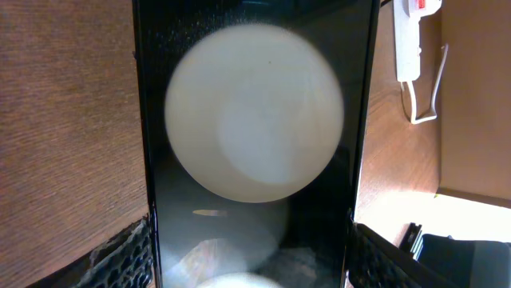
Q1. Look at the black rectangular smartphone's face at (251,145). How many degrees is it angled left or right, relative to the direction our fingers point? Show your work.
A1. Normal (right, down, forward): x=0.07, y=0.21, z=-0.98
Fingers: x=0.00, y=-0.44, z=0.90
Result: right by 4 deg

